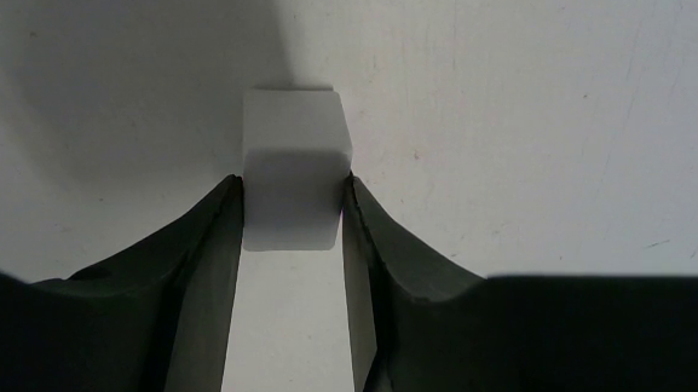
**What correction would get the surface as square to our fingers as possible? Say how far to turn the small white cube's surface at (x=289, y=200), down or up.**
Turn it 15° down

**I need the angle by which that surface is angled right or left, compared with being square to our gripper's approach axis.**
7° right

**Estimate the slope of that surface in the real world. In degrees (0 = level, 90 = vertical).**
6°

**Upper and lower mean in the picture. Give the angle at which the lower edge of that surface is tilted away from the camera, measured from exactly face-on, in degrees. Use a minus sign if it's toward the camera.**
44

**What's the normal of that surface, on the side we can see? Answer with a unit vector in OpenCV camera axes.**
x=0.17, y=0.69, z=-0.71

